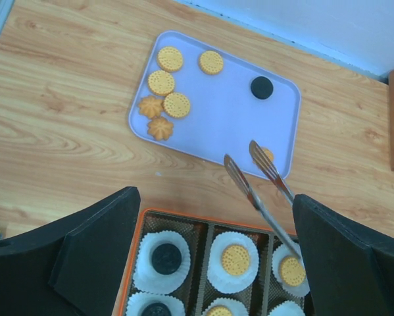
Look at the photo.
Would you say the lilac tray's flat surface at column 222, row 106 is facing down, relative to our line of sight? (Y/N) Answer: N
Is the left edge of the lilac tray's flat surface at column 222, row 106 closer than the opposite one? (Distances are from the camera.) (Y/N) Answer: Y
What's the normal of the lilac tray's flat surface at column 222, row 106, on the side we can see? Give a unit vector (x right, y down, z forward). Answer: x=0.26, y=-0.23, z=-0.94
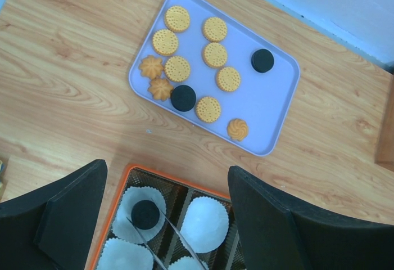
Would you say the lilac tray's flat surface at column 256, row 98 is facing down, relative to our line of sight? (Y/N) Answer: N
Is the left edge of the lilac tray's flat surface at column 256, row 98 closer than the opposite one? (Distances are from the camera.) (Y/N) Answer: Y
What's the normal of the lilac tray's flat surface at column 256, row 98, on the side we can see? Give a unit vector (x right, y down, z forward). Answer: x=0.36, y=-0.07, z=-0.93
